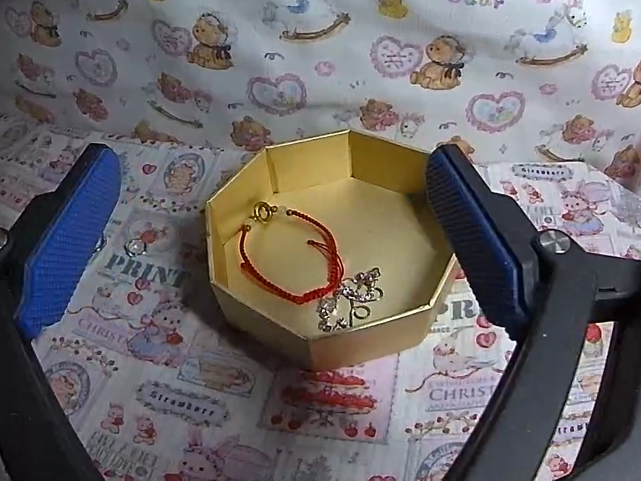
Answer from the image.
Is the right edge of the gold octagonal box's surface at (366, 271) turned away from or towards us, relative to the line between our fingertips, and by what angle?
towards us by 7°
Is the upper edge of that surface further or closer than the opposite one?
further
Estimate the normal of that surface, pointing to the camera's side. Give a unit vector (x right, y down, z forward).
x=-0.05, y=-0.59, z=-0.80
